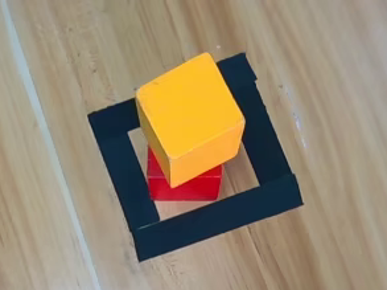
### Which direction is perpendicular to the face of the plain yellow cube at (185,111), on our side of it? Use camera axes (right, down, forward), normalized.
(-0.02, -0.40, -0.91)

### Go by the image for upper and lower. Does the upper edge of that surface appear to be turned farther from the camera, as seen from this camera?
Yep

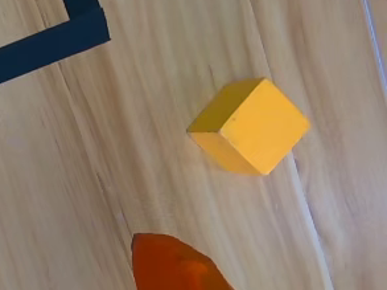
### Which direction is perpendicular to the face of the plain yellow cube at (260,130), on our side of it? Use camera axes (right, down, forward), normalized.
(0.42, 0.02, -0.91)

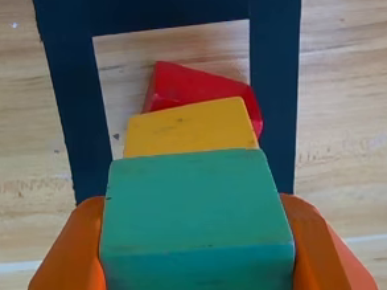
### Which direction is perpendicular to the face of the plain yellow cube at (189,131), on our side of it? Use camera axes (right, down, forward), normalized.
(-0.17, -0.83, -0.53)

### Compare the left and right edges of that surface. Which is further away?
Left

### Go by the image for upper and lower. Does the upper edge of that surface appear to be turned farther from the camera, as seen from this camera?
Yep

